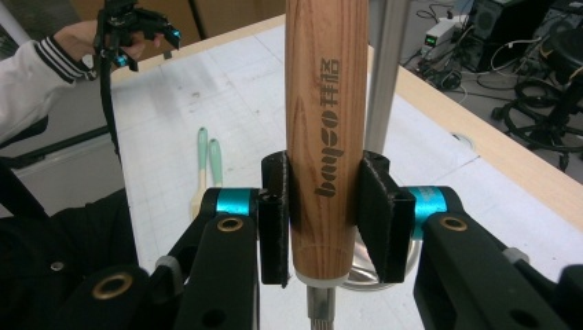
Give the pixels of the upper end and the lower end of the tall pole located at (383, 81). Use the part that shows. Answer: (395, 0) and (373, 152)
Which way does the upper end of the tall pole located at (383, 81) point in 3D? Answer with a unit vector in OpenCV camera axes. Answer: (-0.11, -0.65, -0.75)
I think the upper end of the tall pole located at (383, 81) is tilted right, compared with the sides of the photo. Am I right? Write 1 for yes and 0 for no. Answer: 1
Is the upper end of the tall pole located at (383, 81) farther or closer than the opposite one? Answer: closer
